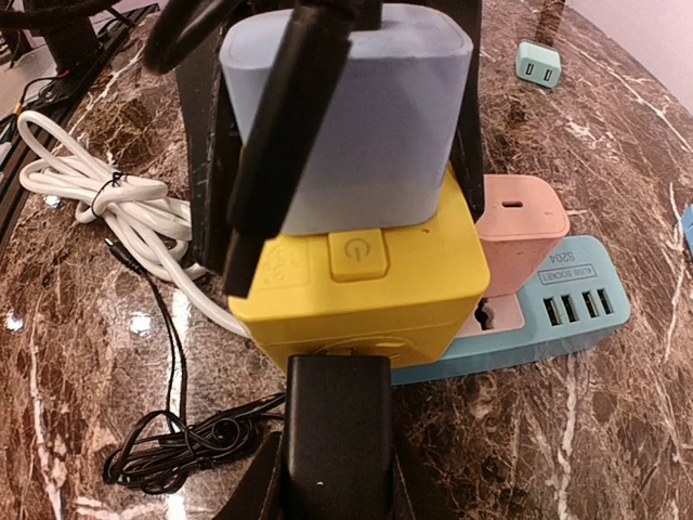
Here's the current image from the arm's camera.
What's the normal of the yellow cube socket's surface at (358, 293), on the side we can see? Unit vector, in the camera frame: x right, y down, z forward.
x=-0.02, y=-0.45, z=-0.89
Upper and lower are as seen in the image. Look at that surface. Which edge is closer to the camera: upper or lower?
the lower edge
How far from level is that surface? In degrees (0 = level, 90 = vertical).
6°
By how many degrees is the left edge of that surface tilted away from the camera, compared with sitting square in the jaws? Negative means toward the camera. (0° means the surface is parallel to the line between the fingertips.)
2
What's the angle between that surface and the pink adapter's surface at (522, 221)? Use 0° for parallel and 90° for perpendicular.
5°
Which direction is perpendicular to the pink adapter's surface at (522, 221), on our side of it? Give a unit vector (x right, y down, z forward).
x=0.00, y=-0.52, z=-0.85
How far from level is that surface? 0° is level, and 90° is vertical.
1°
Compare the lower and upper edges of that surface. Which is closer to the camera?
the lower edge
